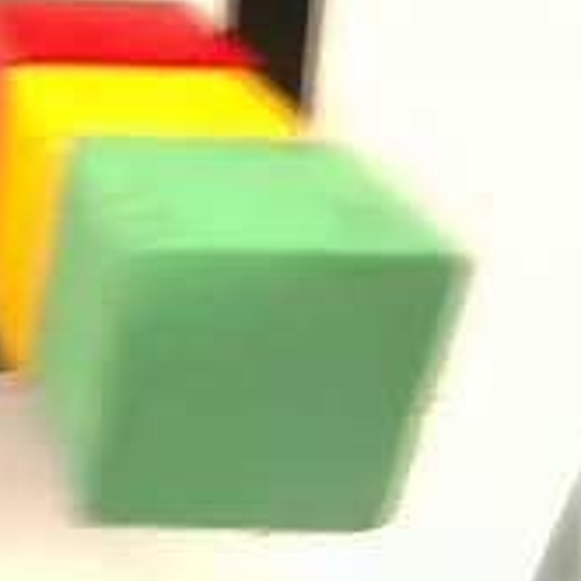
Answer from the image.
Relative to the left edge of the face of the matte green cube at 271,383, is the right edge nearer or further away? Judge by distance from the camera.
further away
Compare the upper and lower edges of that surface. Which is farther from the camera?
the lower edge
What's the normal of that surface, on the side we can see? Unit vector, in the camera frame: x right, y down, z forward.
x=0.28, y=0.46, z=-0.84
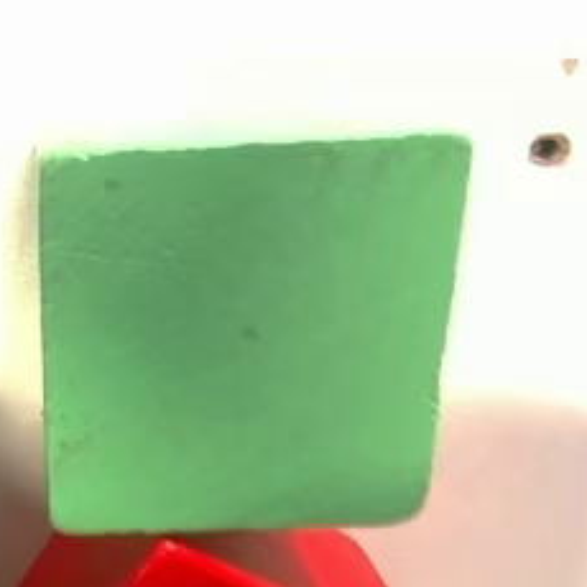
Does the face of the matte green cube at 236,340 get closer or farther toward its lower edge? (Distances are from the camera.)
farther
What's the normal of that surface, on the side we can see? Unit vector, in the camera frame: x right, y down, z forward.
x=0.22, y=0.20, z=-0.95
